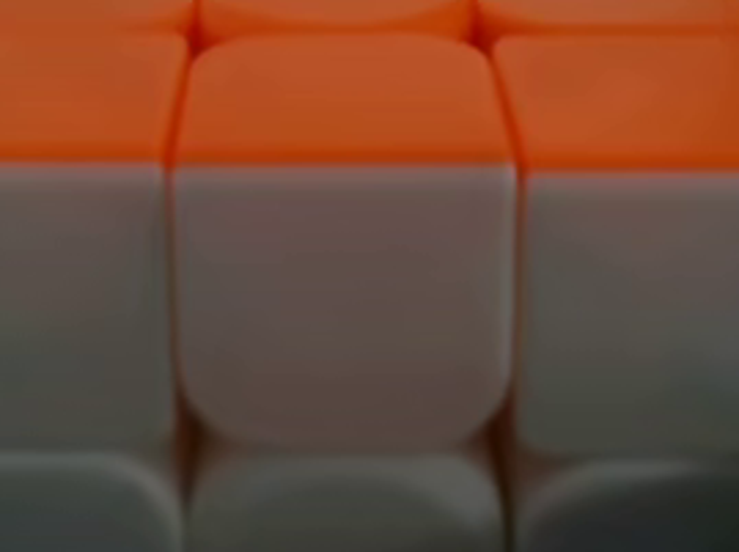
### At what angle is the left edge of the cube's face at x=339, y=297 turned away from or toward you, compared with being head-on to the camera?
3 deg toward

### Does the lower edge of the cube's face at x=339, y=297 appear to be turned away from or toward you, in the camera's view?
away

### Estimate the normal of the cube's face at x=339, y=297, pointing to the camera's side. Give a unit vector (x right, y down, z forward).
[0.06, 0.51, -0.86]

